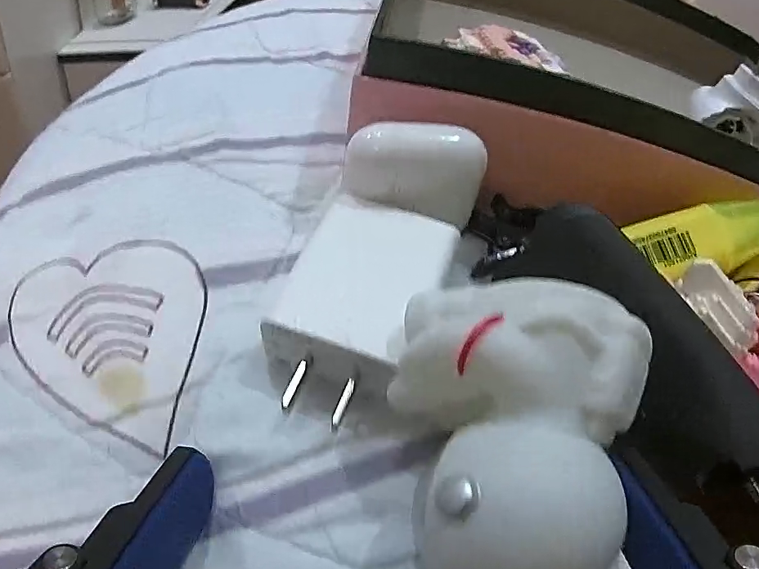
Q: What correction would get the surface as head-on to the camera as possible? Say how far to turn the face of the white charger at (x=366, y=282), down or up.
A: turn it 38° down
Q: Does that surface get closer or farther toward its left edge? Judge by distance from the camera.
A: closer
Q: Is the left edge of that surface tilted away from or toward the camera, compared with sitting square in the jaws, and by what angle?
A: 10° toward the camera
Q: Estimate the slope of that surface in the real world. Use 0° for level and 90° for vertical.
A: 2°
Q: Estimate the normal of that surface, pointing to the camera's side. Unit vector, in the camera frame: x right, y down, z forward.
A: x=0.16, y=-0.61, z=-0.78
